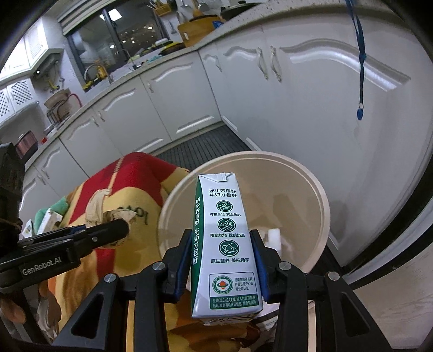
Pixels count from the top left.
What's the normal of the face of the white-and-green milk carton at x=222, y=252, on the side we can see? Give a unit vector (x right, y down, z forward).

[0.06, -0.83, -0.56]

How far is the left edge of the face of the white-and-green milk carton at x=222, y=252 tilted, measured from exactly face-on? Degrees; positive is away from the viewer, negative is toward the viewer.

-5

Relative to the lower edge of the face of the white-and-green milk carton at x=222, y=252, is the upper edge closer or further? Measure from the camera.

further

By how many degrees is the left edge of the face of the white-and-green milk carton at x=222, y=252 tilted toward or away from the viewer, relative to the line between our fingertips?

3 deg toward the viewer

